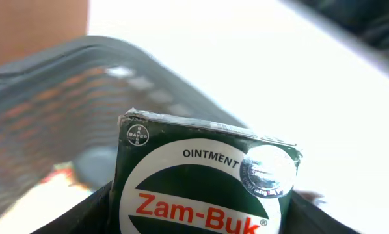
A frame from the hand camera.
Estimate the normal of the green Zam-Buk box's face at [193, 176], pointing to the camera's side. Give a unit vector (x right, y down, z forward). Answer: (-0.03, 0.03, -1.00)
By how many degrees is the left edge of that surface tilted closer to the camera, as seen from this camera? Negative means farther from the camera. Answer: -2
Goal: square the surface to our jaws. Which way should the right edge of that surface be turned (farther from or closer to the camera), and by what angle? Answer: Turn it 3° farther from the camera.
